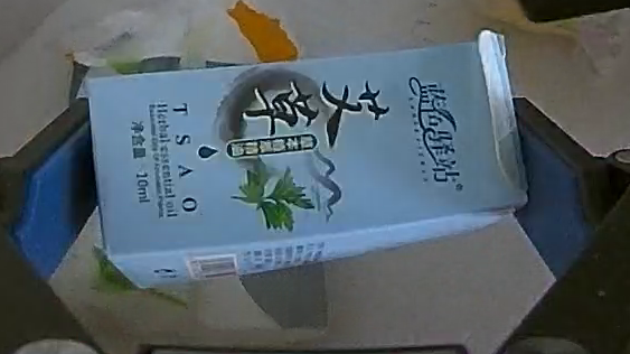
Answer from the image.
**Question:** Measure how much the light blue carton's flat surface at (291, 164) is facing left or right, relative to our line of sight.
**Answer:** 0 degrees.

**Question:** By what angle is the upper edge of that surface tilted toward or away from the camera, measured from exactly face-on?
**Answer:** Away by 6 degrees.

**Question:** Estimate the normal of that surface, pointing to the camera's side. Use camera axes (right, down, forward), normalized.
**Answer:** [0.02, -0.09, -1.00]

